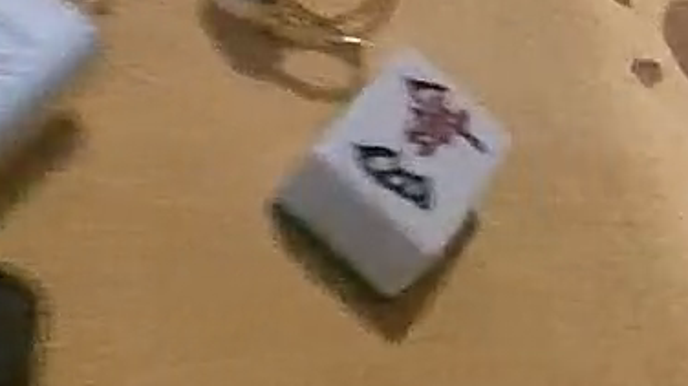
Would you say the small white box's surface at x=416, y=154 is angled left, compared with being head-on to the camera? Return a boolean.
false
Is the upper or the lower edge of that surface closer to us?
lower
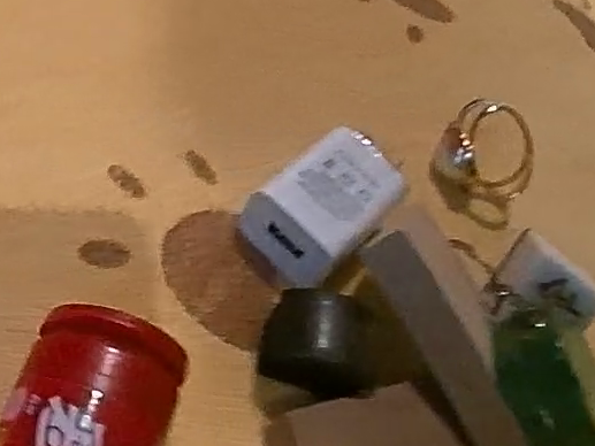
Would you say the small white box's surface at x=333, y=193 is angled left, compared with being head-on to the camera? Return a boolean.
false
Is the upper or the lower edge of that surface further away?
upper
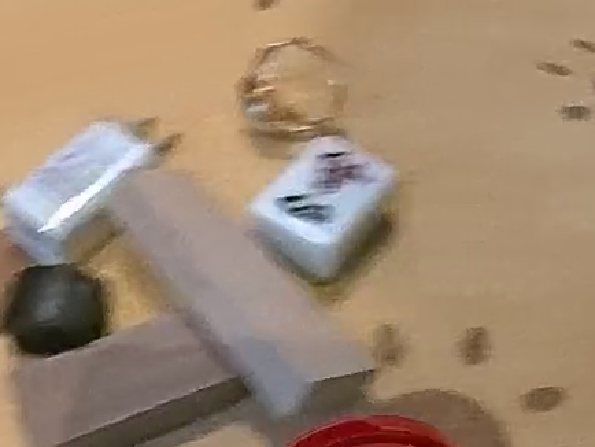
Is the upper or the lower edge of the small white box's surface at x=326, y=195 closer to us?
lower
